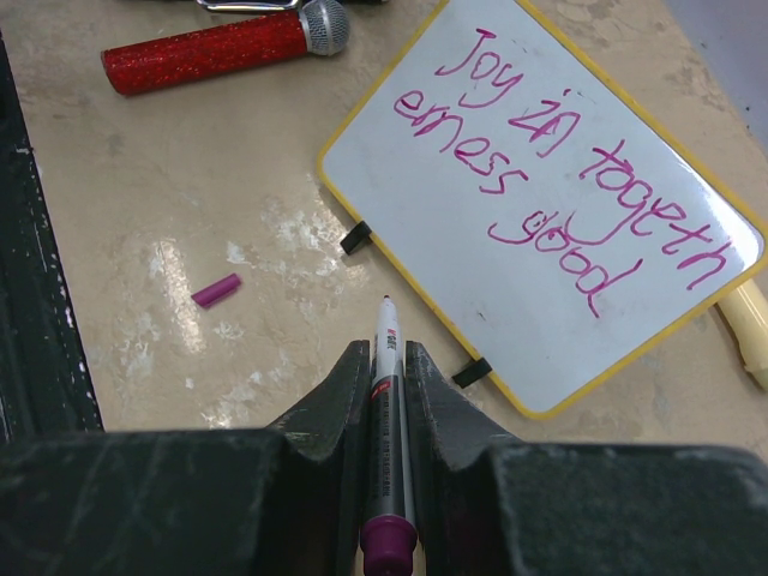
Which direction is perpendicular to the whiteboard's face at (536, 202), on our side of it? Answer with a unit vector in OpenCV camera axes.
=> (-0.41, 0.11, -0.90)
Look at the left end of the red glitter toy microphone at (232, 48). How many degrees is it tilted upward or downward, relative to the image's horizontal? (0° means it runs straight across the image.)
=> 12° downward
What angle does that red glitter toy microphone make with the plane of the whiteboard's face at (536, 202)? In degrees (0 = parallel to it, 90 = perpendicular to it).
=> 32°
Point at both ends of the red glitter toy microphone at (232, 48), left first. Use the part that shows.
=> (107, 76) and (348, 23)
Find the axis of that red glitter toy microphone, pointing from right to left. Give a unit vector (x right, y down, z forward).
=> (-0.95, 0.28, -0.11)
